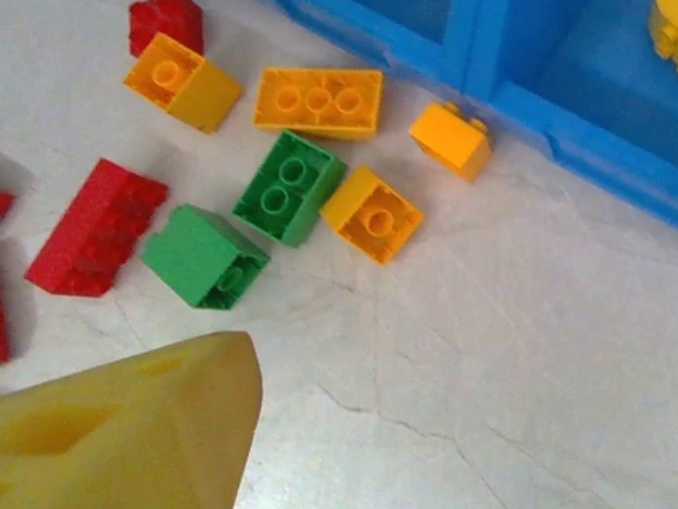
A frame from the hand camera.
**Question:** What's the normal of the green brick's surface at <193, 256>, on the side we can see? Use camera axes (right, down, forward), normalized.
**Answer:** x=-0.34, y=-0.14, z=-0.93

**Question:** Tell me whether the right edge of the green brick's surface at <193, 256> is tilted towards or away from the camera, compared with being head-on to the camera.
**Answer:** Towards the camera.

